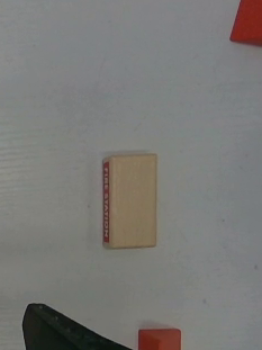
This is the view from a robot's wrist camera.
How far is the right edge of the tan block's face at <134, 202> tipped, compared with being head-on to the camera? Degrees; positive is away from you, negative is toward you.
21

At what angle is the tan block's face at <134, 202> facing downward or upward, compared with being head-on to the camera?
Up by 3°.

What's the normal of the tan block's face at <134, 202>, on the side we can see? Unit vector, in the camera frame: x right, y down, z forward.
(0.35, -0.10, -0.93)

